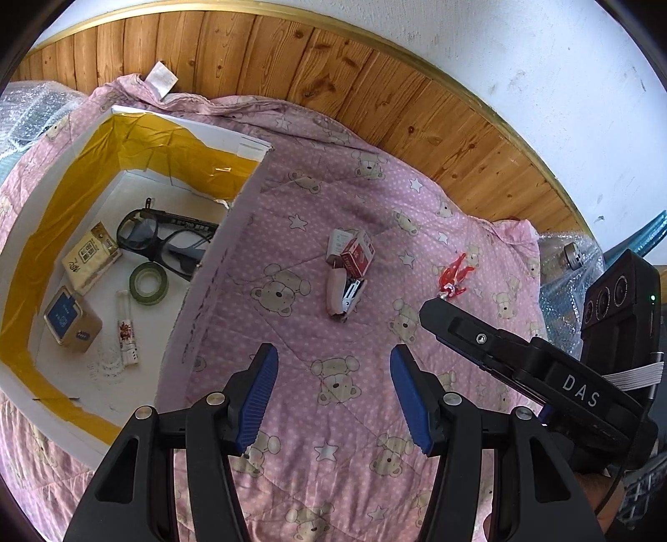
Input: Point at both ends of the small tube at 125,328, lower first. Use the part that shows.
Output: 132,365 and 121,290
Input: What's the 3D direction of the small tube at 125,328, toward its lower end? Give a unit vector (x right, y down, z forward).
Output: (0.36, 0.88, -0.30)
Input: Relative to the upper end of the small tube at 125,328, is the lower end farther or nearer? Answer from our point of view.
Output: nearer
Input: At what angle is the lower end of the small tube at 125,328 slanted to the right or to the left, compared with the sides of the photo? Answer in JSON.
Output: {"direction": "right", "degrees": 8}
